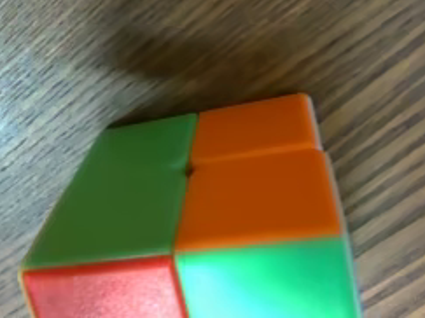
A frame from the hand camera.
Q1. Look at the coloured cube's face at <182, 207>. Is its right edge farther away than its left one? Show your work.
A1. Normal (right, down, forward): (-0.22, -0.85, -0.48)
Result: no

